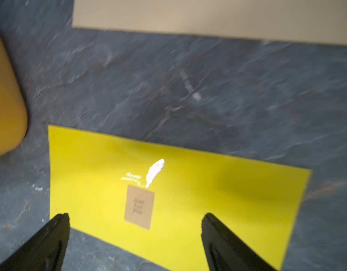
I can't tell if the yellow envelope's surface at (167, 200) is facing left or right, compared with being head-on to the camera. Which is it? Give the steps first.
Normal (right, down, forward): (-0.11, 0.16, -0.98)
Result: left
